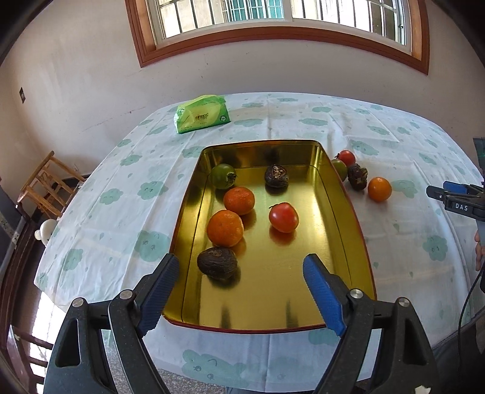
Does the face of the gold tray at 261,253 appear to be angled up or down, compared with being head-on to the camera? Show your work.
Normal (right, down, forward): x=-0.11, y=-0.68, z=-0.73
Result: up
